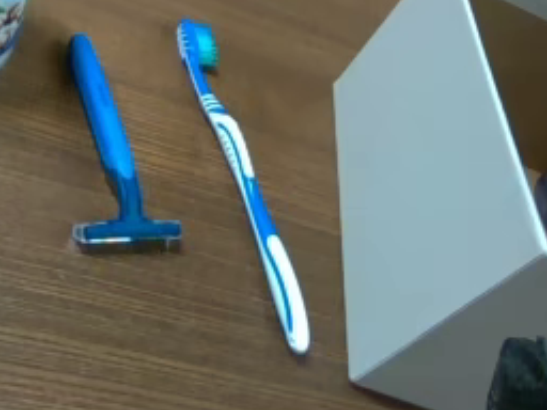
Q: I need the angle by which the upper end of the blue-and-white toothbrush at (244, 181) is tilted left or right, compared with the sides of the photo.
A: 21 degrees left.
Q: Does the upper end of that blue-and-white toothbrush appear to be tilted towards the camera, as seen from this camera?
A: Nope.
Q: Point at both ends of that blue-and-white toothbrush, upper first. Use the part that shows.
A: (181, 20) and (310, 350)
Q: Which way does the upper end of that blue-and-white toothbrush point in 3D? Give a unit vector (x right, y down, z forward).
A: [-0.33, -0.82, 0.47]
